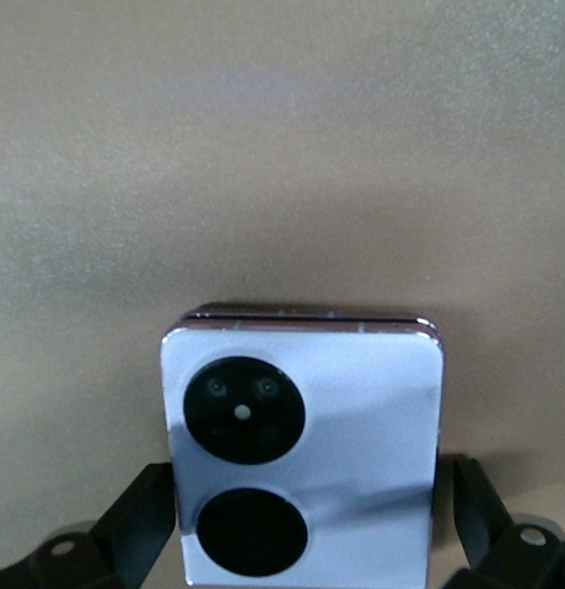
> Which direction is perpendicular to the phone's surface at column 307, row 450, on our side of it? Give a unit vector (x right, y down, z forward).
[-0.11, 0.27, -0.96]
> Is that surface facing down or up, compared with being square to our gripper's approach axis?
down
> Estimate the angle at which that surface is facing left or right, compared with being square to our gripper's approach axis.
0°
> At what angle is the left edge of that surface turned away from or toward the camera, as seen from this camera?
4° away from the camera
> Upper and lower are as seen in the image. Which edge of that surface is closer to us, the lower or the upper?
the upper edge
